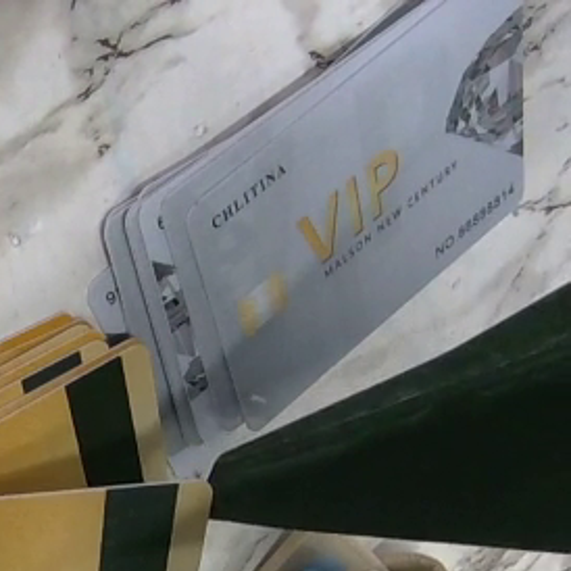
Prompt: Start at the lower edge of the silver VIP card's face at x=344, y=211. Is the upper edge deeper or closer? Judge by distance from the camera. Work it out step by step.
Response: Normal (right, down, forward): (0.75, 0.21, -0.62)
Result: Closer

